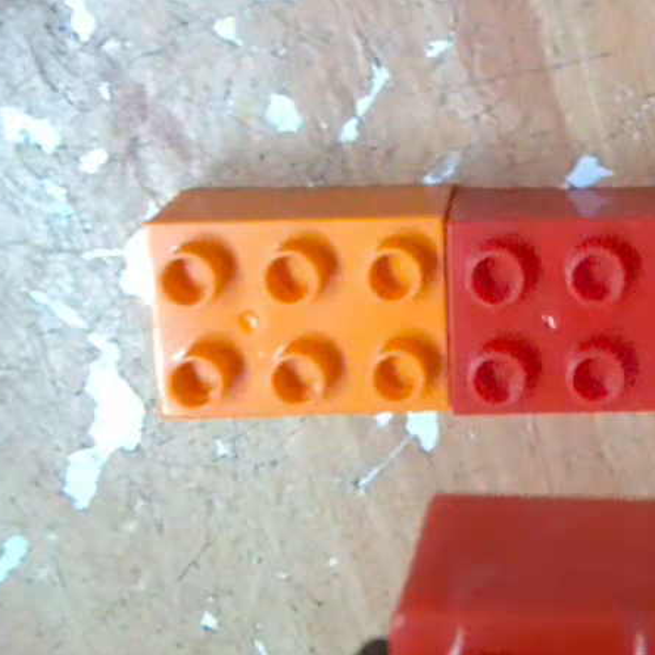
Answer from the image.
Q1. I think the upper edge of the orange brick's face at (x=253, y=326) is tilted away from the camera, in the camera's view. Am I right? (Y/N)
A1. N

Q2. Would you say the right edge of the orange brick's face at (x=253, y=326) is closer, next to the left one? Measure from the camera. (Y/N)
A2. Y

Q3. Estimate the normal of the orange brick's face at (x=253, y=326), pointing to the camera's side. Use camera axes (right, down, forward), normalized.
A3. (-0.18, 0.33, -0.93)

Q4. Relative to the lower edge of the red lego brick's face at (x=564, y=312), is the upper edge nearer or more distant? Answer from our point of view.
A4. nearer

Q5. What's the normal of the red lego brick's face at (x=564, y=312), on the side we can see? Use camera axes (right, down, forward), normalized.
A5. (-0.19, 0.35, -0.91)

